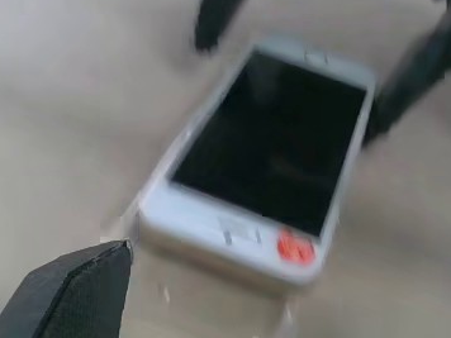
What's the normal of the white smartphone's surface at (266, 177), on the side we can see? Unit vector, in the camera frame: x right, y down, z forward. (0.13, -0.71, -0.70)
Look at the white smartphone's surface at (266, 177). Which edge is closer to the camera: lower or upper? Lower.
